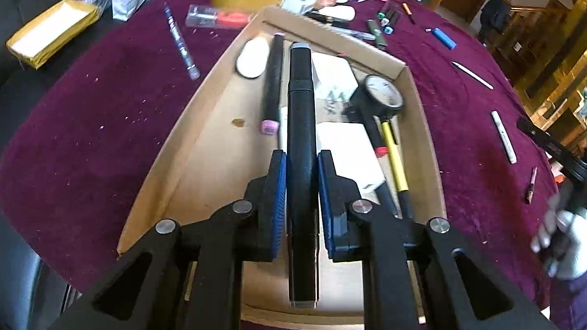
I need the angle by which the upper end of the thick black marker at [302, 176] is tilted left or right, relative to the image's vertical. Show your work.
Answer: Ends: upper [300, 44]; lower [304, 306]
Result: Left by 1°.
